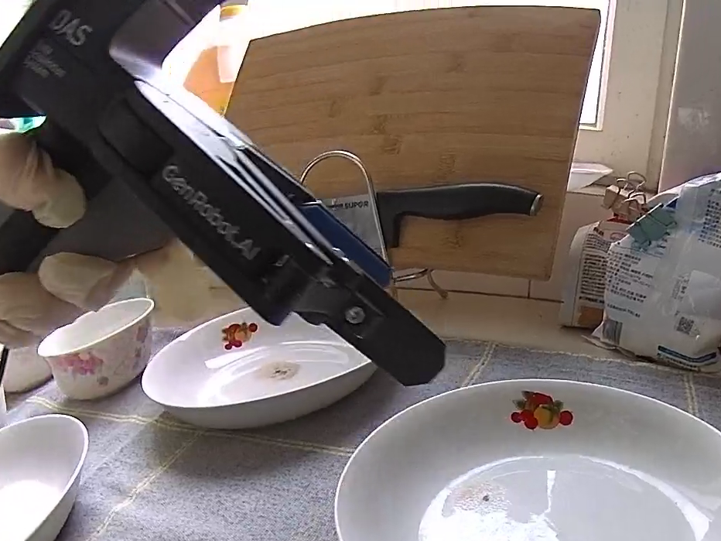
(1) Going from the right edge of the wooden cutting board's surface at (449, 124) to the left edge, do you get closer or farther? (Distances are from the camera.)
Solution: Farther.
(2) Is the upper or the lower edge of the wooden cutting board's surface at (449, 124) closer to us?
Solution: The lower edge.
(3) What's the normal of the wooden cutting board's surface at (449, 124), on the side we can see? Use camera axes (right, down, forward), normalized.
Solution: [-0.47, -0.15, -0.87]
